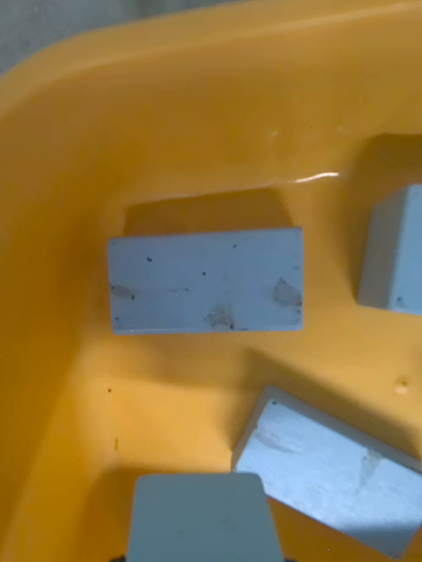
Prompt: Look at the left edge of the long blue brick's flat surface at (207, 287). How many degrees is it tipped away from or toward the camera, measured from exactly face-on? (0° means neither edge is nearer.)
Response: Away from the camera by 6°

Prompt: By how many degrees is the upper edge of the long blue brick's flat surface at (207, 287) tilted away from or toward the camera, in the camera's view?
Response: Toward the camera by 3°

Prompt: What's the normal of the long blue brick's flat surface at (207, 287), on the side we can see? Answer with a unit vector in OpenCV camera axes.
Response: [-0.09, 0.04, -1.00]

